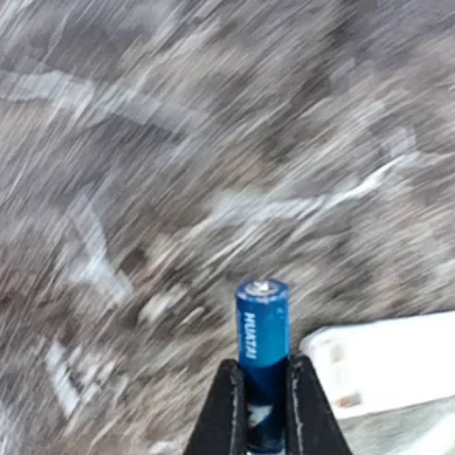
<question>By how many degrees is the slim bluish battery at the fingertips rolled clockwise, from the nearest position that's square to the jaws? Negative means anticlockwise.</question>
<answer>1</answer>
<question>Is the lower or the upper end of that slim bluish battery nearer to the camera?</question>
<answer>The upper end</answer>
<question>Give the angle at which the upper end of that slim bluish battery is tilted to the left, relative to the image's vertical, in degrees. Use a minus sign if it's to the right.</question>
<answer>0</answer>
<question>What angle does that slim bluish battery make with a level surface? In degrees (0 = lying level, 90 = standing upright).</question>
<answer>27 degrees</answer>
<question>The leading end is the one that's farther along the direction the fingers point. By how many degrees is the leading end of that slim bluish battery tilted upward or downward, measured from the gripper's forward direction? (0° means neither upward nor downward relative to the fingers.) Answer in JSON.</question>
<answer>{"direction": "up", "degrees": 60}</answer>
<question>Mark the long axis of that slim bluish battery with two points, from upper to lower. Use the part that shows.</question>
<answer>(264,280) and (264,454)</answer>
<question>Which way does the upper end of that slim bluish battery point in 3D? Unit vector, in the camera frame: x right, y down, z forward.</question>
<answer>x=0.00, y=-1.00, z=-0.10</answer>
